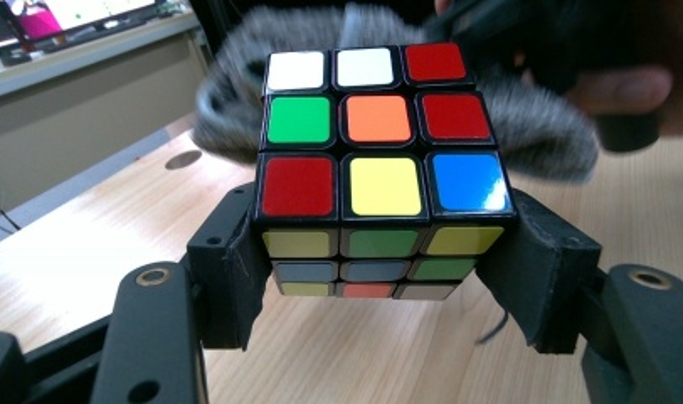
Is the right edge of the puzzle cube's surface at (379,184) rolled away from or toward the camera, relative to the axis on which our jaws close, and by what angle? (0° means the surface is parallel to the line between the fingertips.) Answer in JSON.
{"direction": "toward", "degrees": 1}

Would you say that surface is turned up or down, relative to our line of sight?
Up.

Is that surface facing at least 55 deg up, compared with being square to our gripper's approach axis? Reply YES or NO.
NO

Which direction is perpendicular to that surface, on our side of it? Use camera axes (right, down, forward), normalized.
[0.00, -0.42, -0.91]

